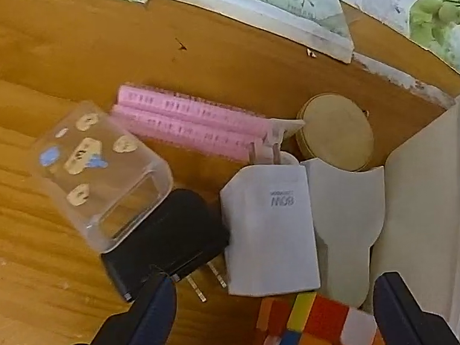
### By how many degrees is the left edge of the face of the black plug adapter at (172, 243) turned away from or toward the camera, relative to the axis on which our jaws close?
18 deg toward

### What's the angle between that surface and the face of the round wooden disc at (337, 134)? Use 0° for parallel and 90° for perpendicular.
1 deg

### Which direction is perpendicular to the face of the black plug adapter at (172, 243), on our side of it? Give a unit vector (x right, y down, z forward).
[0.23, -0.30, -0.93]

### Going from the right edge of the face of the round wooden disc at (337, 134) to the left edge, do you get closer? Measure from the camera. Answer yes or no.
yes

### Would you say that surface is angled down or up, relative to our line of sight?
up

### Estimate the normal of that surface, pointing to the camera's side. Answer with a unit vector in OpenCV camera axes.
[0.24, -0.32, -0.92]

